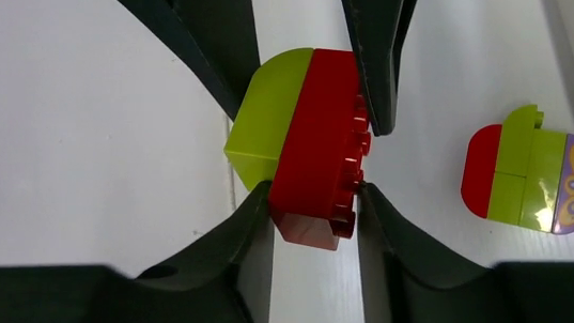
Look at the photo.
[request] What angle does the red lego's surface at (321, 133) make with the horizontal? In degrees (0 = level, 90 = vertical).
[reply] 29°
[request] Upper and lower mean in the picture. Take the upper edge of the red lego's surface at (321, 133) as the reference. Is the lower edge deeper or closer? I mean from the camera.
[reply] closer
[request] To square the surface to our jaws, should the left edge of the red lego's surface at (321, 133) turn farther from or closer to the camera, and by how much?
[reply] turn it 5° closer to the camera
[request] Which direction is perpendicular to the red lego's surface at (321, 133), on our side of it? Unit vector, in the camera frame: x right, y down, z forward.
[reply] [-0.16, -0.45, -0.88]
